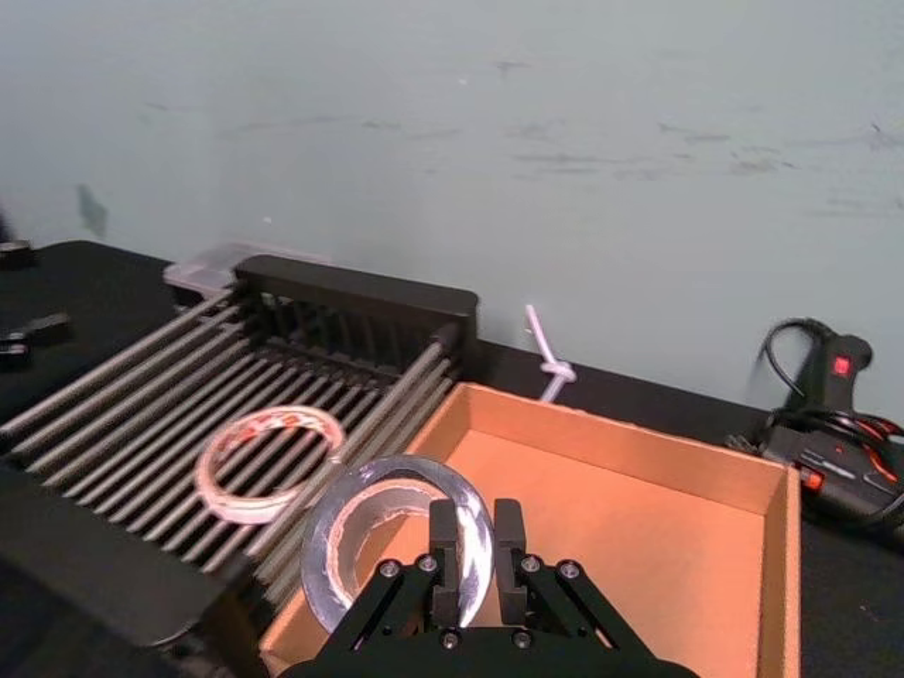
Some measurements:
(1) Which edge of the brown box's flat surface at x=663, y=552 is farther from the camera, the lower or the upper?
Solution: the upper edge
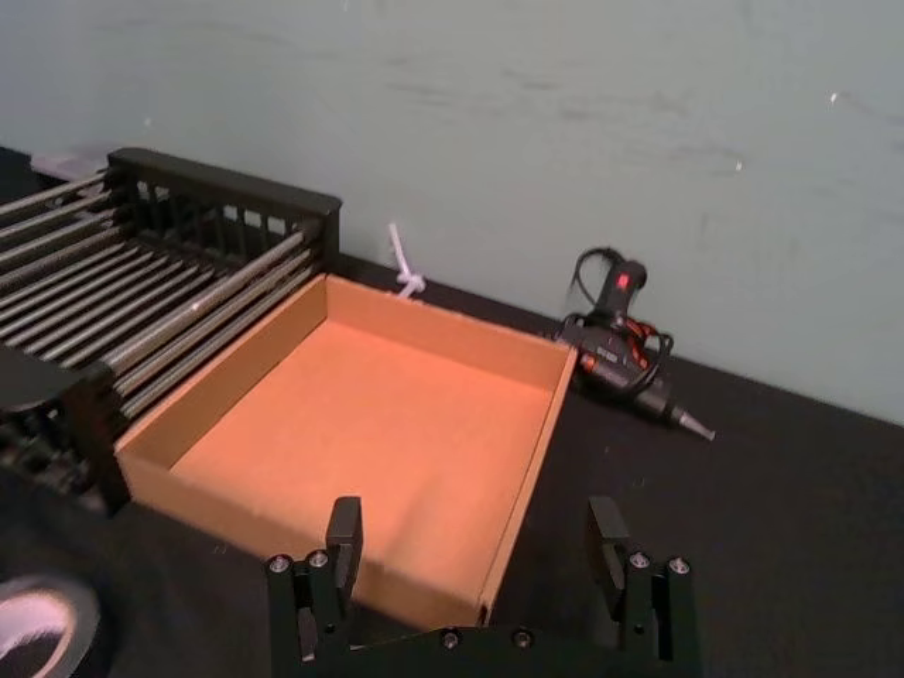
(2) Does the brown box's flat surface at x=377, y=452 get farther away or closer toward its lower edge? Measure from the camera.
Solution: closer
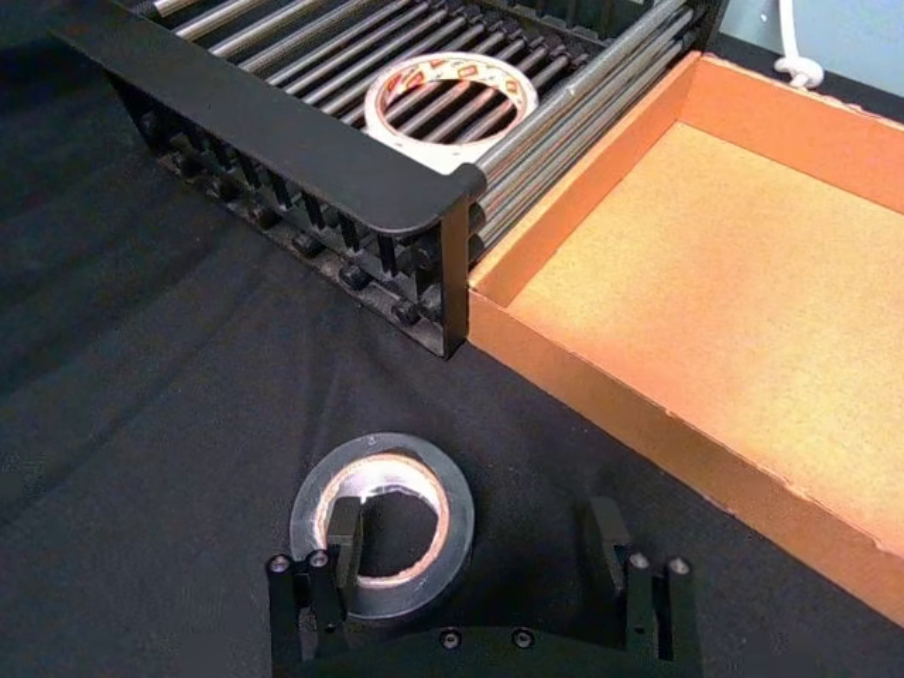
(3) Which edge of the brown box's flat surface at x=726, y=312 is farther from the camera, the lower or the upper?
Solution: the upper edge
